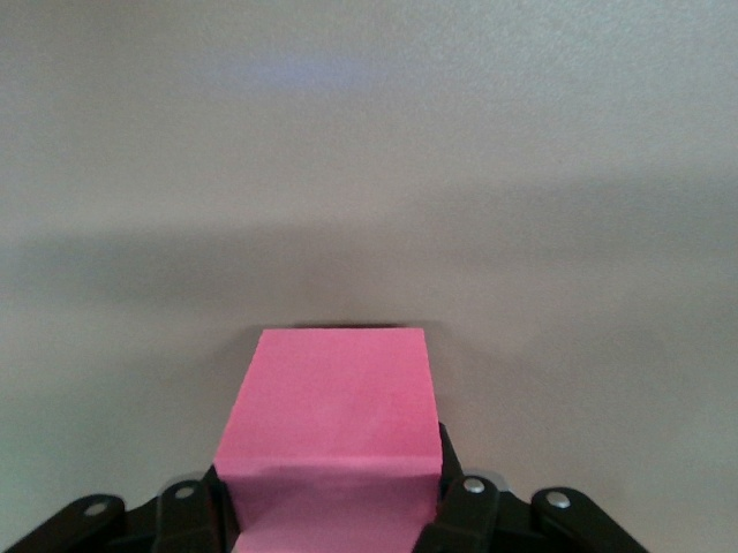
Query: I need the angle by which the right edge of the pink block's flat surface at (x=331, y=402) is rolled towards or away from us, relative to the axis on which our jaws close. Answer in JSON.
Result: {"direction": "towards", "degrees": 1}
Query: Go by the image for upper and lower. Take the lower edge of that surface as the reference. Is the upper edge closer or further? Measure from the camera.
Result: further
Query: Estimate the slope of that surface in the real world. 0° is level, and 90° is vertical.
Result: 81°
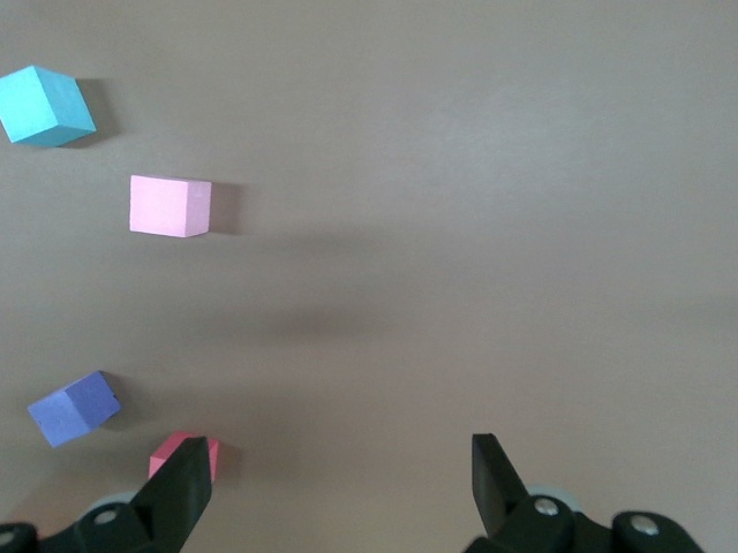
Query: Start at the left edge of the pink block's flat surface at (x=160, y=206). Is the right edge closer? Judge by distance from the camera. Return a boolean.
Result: true
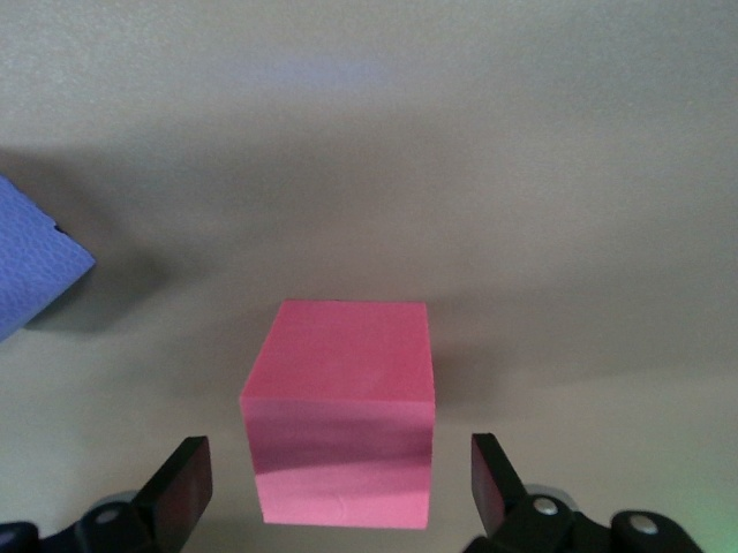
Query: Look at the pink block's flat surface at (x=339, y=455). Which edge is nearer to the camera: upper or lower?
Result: the upper edge
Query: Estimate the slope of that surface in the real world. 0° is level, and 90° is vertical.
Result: 1°
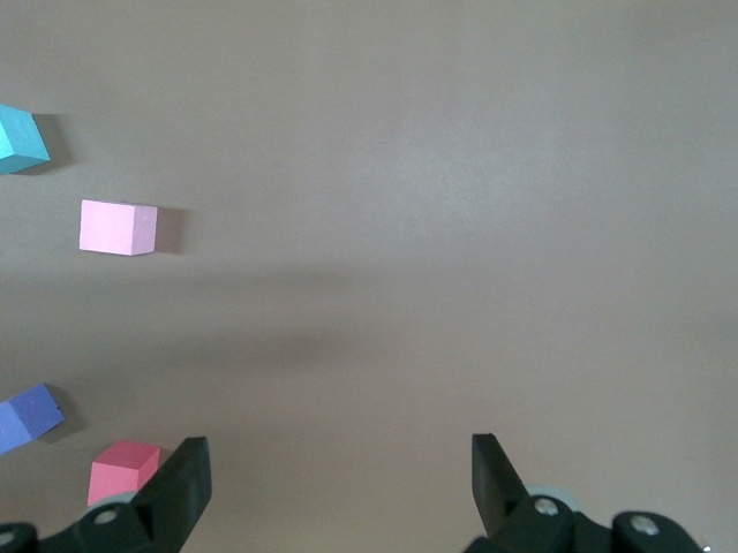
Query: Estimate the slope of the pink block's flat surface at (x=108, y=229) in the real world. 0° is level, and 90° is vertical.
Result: 2°
